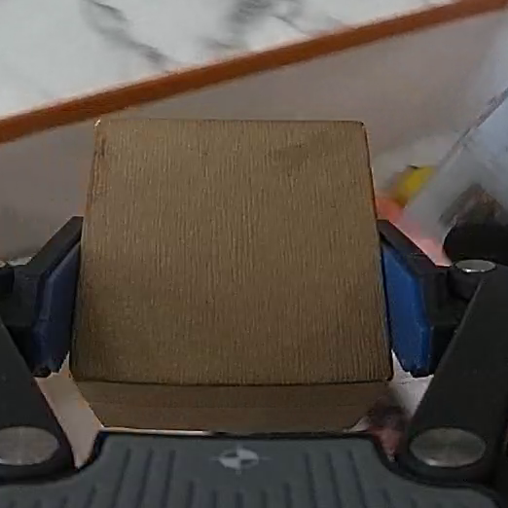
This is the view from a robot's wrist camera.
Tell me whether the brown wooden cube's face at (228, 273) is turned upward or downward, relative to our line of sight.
Up
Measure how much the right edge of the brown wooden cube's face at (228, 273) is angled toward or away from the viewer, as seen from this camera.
0°
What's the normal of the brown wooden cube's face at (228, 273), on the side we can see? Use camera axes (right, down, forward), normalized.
[0.02, -0.40, -0.92]
